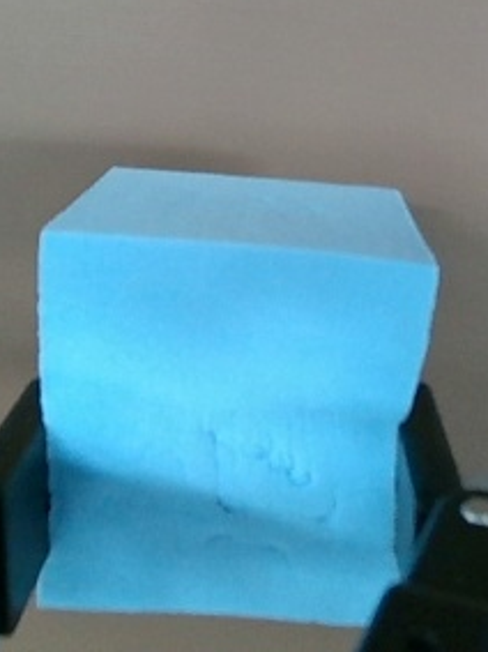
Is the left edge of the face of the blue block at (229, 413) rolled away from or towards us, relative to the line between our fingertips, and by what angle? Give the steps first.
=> Normal (right, down, forward): (-0.03, 0.40, -0.92)
Line between the fingertips: (1.00, -0.01, -0.05)
Result: Towards us by 1°.
